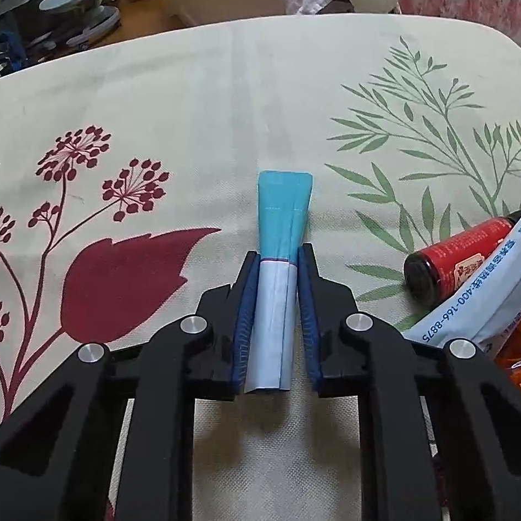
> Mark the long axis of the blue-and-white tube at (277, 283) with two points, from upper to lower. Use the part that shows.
(287, 171) and (265, 393)
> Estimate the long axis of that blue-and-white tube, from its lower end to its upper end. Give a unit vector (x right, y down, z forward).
x=0.12, y=-0.88, z=0.46
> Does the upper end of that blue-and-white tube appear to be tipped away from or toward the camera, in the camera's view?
away
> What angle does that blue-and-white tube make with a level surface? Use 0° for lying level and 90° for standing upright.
1 degree
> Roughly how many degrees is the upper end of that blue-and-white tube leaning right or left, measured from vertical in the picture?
6 degrees right
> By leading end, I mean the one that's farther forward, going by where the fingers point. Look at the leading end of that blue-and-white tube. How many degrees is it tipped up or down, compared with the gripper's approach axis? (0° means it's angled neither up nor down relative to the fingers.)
33 degrees up
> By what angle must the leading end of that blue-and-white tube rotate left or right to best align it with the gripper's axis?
turn it 6 degrees left
